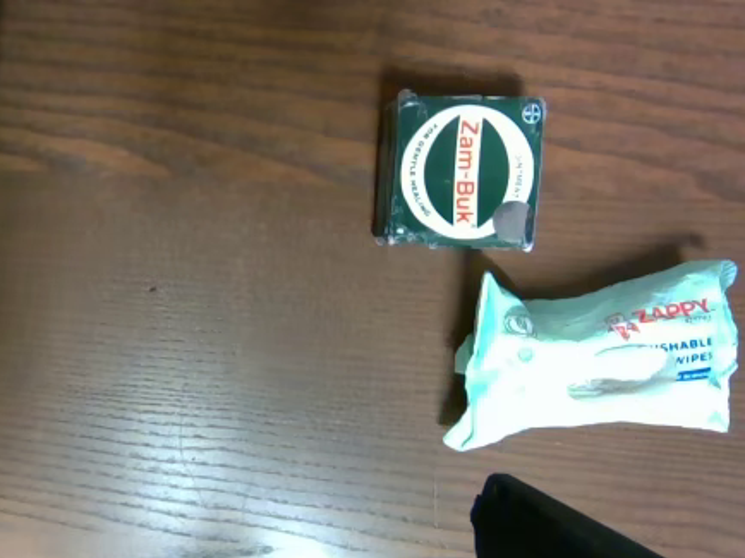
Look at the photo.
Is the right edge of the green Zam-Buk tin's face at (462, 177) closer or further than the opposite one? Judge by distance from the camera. further
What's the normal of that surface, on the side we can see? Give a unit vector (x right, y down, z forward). [0.24, 0.02, -0.97]
